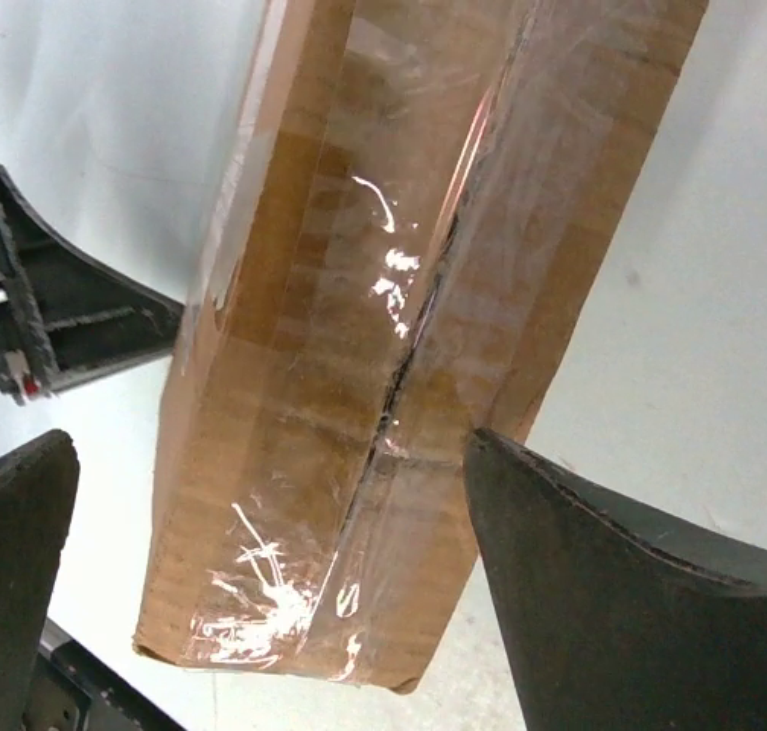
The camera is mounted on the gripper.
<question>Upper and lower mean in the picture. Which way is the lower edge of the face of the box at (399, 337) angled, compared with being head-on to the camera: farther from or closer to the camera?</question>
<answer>Farther from the camera</answer>
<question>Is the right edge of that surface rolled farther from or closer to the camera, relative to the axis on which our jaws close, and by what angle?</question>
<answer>Farther from the camera by 3°</answer>
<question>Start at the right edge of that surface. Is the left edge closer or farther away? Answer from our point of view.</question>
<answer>Closer</answer>
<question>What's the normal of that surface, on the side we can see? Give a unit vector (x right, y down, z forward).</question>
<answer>x=0.20, y=0.26, z=-0.94</answer>
